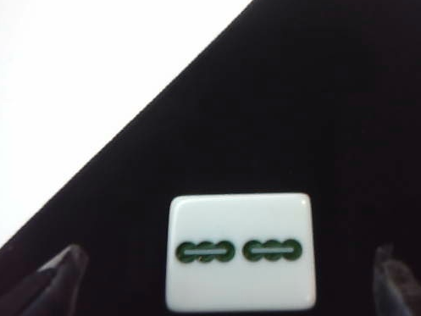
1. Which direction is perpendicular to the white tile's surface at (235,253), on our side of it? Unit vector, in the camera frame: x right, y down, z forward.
[-0.16, -0.12, -0.98]
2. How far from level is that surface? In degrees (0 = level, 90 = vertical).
4°
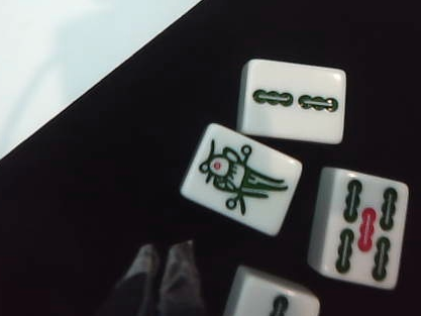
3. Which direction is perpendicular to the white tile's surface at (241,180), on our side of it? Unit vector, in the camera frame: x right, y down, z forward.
[0.10, 0.01, -0.99]
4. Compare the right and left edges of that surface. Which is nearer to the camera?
left
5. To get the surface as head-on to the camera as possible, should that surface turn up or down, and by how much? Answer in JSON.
{"turn": "up", "degrees": 3}
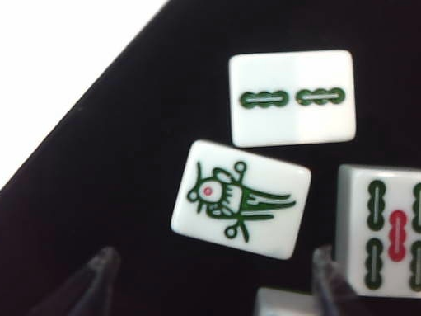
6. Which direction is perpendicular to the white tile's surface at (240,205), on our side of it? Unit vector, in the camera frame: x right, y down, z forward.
[-0.08, 0.08, -0.99]
